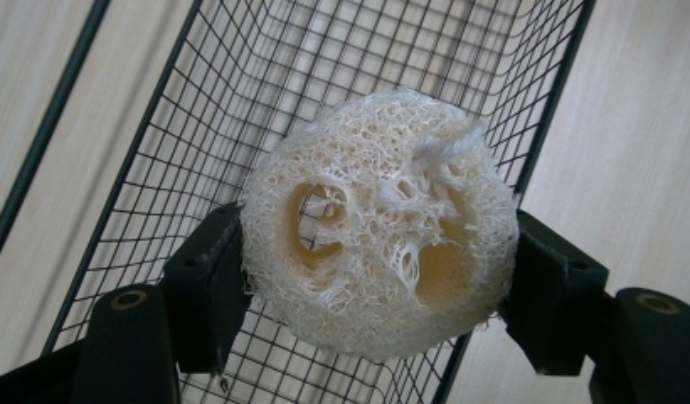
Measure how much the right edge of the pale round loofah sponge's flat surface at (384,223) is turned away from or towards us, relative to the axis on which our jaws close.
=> 3° towards us.
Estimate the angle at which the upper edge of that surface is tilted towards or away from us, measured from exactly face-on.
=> 7° towards us.
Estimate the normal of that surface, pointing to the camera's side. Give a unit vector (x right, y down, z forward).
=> x=-0.01, y=0.06, z=-1.00
